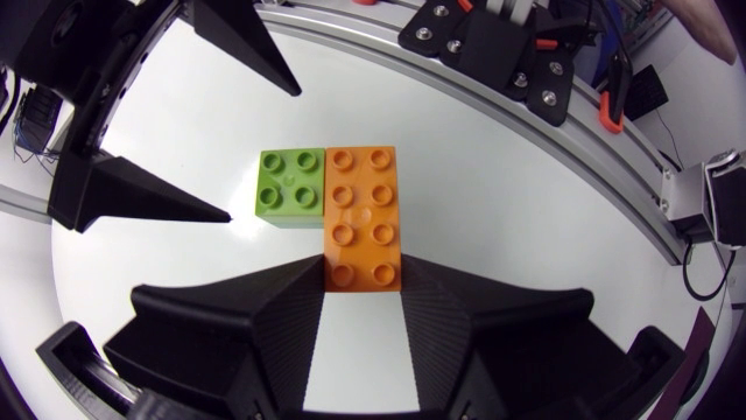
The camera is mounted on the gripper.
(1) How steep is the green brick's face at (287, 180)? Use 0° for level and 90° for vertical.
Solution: 9 deg
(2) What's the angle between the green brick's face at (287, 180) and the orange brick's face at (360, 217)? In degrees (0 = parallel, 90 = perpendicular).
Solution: 1 deg
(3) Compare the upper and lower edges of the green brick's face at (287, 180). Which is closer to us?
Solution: the lower edge
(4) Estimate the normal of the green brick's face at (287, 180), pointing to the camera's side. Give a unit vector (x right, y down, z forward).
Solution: x=0.02, y=-0.22, z=-0.98
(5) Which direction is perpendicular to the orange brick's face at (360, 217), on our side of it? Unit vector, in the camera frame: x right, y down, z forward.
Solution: x=0.00, y=-0.21, z=-0.98
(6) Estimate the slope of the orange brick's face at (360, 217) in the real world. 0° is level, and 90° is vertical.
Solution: 7 deg
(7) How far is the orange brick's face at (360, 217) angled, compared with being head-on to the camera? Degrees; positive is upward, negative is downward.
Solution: 11
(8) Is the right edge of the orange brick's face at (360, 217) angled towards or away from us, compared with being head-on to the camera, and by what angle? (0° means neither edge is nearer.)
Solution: 2 deg towards us
